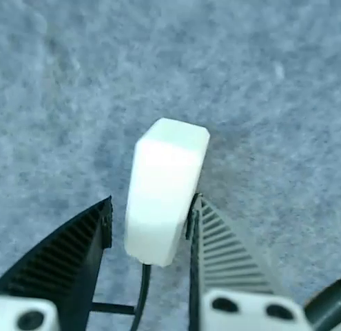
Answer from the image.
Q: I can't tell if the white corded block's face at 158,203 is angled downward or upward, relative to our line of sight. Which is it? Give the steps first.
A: Normal (right, down, forward): [-0.10, 0.39, -0.92]
Result: downward
